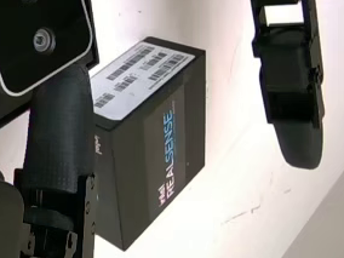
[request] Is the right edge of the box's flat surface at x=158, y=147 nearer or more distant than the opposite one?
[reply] more distant
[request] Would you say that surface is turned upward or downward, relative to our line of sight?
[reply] down
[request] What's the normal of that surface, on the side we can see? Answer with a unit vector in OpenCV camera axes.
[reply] [0.82, 0.28, -0.50]
